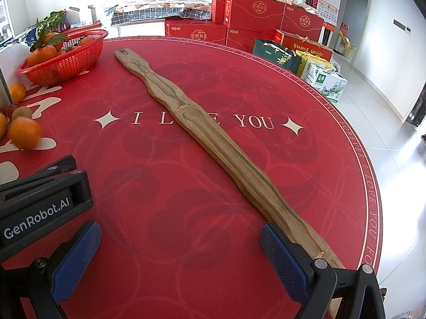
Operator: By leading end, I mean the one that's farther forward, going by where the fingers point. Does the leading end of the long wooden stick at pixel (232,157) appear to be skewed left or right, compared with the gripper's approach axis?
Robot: Left
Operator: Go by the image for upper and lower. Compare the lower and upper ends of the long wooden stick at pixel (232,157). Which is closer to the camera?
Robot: Lower
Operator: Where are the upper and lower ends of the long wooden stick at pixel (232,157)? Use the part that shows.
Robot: (115,51) and (332,277)
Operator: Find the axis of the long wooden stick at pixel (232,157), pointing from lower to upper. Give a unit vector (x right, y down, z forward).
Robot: x=-0.61, y=-0.67, z=0.42
